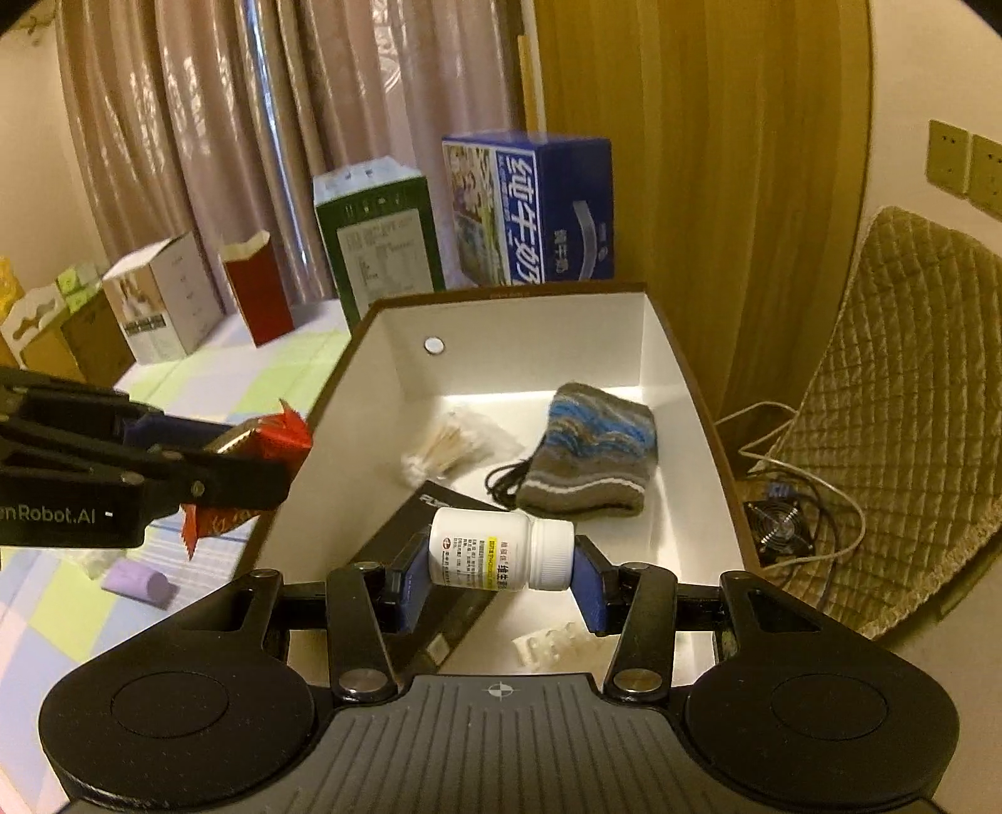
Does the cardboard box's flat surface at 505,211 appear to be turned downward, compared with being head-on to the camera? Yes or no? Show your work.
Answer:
Normal (right, down, forward): [-0.89, 0.34, -0.29]
Result: yes
